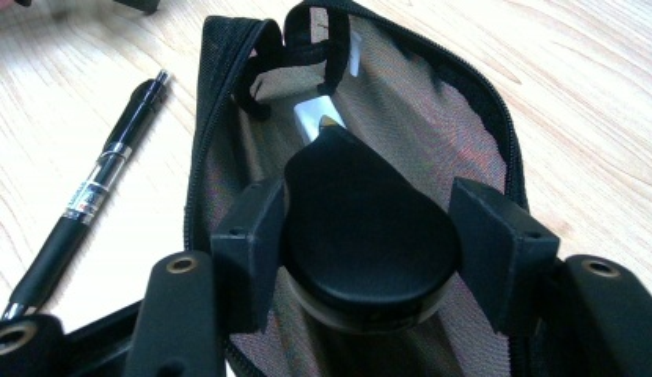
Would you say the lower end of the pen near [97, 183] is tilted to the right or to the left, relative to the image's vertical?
To the left
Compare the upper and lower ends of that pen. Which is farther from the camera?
The upper end
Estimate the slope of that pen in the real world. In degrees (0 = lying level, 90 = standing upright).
0°
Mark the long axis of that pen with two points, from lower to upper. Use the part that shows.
[14, 321] and [164, 71]
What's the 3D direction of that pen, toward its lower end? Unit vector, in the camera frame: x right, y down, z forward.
x=-0.23, y=0.88, z=-0.43
